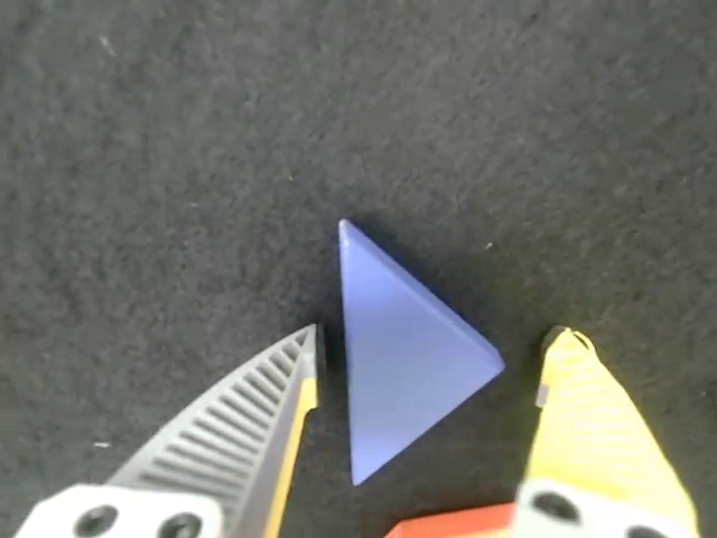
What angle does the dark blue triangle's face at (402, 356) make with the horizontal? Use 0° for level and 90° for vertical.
1 deg

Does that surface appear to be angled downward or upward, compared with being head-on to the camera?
downward

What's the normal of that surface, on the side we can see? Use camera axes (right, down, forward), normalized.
[0.04, 0.44, -0.90]

